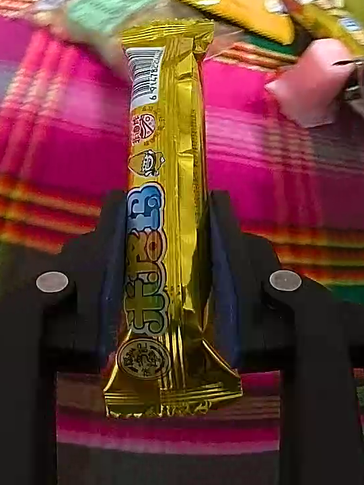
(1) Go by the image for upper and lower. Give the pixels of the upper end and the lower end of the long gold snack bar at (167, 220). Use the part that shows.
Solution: (163, 19) and (169, 417)
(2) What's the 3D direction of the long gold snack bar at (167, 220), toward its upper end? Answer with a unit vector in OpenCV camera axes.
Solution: [-0.03, -0.98, 0.22]
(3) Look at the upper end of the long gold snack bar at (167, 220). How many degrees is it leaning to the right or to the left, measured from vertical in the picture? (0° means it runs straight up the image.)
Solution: To the left by 1 degree
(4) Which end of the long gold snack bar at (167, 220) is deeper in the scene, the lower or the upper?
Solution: The upper end
